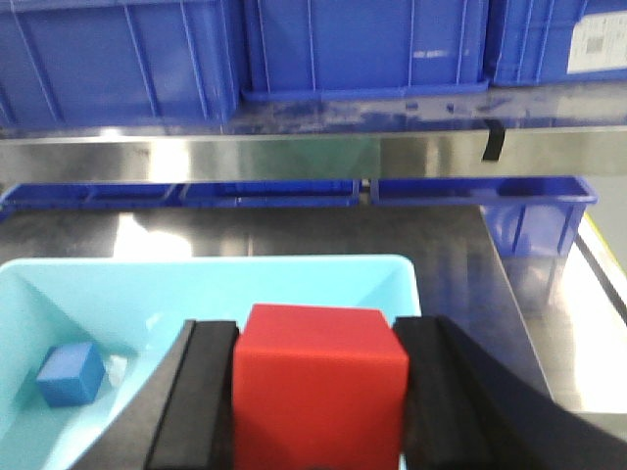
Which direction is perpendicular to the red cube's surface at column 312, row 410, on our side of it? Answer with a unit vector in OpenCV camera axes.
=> (0.07, 0.26, -0.96)
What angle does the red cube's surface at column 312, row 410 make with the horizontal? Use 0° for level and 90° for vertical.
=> 71 degrees
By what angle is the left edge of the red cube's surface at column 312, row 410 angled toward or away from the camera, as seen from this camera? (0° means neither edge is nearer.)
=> Toward by 5 degrees
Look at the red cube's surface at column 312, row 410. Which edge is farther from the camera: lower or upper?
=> Lower
